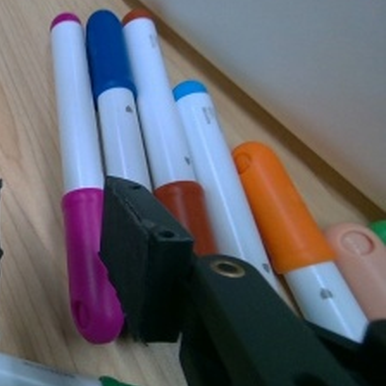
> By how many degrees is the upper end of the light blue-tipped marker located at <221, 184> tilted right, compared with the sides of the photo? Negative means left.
-19
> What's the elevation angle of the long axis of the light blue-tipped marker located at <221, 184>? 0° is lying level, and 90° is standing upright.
1°
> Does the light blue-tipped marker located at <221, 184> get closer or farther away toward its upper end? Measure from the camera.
farther away
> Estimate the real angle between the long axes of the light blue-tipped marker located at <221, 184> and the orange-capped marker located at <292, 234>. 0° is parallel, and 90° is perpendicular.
5°
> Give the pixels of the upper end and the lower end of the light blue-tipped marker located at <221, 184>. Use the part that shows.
<185, 81> and <261, 296>
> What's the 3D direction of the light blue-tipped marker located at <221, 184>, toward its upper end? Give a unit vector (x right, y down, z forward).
(-0.25, -0.90, 0.35)
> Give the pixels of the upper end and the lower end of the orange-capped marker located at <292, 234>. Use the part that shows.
<249, 141> and <343, 343>
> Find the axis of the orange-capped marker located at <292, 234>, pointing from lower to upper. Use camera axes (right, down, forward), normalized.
(-0.30, -0.91, 0.28)
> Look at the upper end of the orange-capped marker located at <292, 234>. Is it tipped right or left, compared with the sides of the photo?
left
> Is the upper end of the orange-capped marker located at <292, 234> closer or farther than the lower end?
farther
